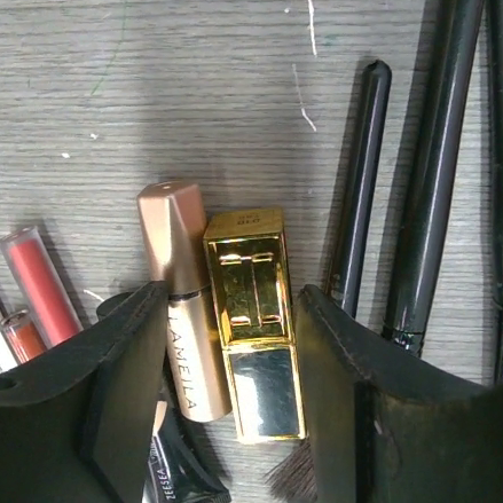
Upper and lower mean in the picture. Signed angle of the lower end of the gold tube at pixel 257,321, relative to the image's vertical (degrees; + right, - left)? 6
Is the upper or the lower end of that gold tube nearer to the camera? the upper end
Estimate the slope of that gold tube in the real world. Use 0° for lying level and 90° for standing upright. 6°
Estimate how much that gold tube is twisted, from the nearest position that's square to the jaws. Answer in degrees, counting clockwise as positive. -8
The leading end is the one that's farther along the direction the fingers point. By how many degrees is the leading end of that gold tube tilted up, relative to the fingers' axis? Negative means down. 54
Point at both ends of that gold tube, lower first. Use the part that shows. 270,441 and 245,210
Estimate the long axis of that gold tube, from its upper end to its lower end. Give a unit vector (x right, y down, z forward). x=0.10, y=0.96, z=0.28
